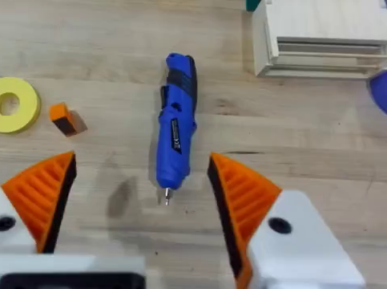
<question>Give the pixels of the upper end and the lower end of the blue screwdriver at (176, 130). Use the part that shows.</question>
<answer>(184, 53) and (168, 205)</answer>
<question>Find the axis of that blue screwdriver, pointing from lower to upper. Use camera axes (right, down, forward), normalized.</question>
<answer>x=0.08, y=-0.96, z=0.26</answer>
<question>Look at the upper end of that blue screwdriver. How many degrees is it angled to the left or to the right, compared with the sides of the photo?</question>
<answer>Right by 6°.</answer>
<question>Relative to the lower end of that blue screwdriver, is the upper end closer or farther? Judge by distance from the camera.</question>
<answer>Farther.</answer>
